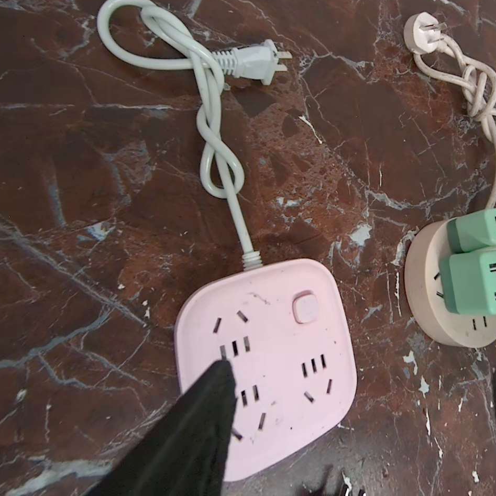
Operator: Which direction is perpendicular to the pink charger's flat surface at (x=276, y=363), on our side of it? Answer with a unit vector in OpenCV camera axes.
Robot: x=0.20, y=-0.10, z=-0.97
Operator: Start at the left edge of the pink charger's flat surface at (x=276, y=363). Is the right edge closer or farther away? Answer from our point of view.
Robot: Farther away
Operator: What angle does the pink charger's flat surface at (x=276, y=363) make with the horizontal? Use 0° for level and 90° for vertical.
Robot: 0°
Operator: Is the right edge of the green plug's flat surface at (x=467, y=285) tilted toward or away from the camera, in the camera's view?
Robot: Toward
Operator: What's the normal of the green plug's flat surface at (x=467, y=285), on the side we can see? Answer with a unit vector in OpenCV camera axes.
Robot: x=-0.97, y=0.06, z=-0.23
